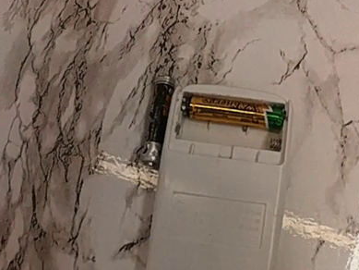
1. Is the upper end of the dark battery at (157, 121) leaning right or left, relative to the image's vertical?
Right.
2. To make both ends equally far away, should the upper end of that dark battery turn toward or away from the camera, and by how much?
Turn it toward the camera by 17 deg.
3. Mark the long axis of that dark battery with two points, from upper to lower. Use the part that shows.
(166, 76) and (149, 166)
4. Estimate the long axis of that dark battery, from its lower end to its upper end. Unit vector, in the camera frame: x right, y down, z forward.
[0.15, -0.95, 0.26]
